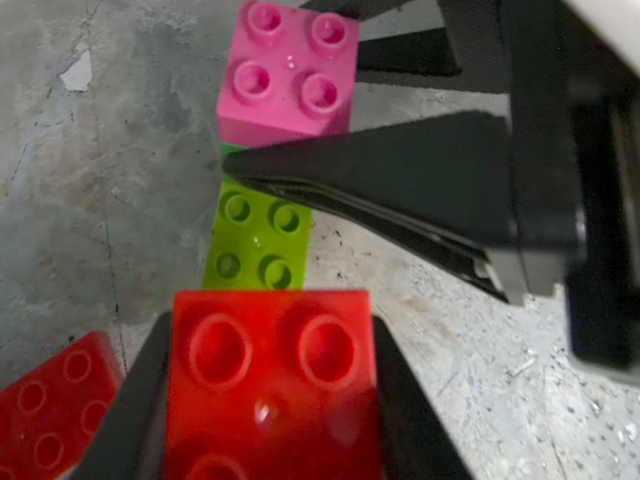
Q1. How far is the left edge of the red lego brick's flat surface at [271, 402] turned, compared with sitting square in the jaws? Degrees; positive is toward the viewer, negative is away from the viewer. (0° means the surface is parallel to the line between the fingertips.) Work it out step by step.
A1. Normal (right, down, forward): [0.14, -0.11, -0.98]
Line between the fingertips: [0.99, -0.02, 0.10]
Result: 3

